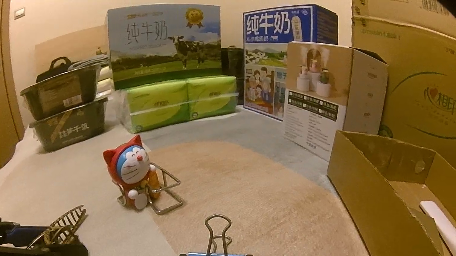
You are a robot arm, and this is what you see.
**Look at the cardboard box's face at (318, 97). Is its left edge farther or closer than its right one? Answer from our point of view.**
farther

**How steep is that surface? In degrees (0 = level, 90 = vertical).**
90°

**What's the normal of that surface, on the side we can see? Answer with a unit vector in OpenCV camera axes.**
[-0.88, 0.14, -0.46]

